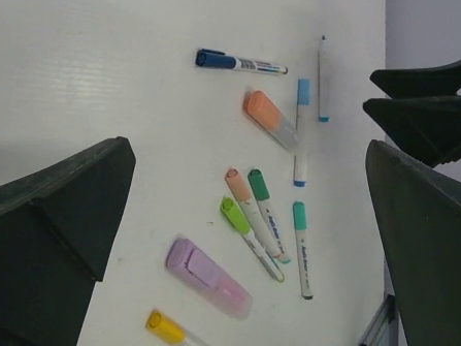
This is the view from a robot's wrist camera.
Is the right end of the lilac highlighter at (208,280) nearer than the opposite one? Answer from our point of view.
No
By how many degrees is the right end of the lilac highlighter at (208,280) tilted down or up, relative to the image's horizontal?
39 deg down
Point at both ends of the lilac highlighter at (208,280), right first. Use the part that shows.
(249,313) and (169,248)
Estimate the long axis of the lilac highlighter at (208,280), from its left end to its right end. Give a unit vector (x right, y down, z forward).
x=0.41, y=0.54, z=0.74
